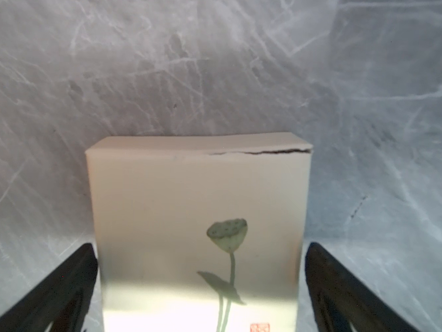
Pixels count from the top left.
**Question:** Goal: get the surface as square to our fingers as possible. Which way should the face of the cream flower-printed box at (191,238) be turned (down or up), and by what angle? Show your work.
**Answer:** Normal (right, down, forward): (0.10, 0.32, -0.94)
Fingers: (-0.07, -0.58, 0.81)
Result: turn it 17° down

